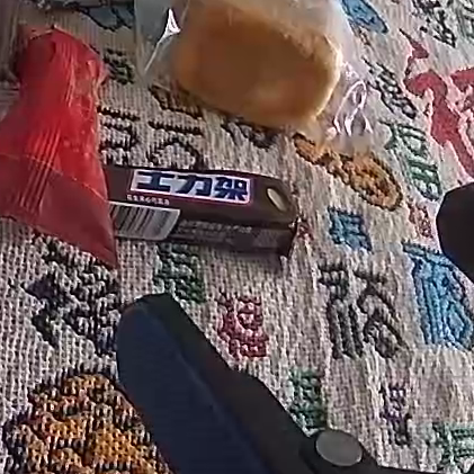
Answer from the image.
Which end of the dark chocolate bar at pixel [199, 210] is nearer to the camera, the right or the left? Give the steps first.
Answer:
Ends: right [298, 220]; left [100, 198]
Axis, left to right (right, down, forward): x=0.86, y=0.10, z=0.50
Result: Left
